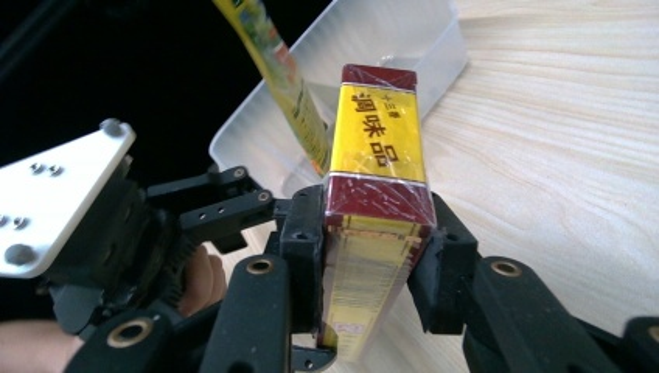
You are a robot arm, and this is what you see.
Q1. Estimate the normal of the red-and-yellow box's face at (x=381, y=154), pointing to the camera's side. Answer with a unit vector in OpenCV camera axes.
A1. (0.07, -0.62, -0.78)

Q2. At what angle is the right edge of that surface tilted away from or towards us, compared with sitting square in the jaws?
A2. 3° away.

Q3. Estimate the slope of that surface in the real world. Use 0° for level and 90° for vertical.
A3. 41°.

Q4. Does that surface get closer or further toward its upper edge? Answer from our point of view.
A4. Further.

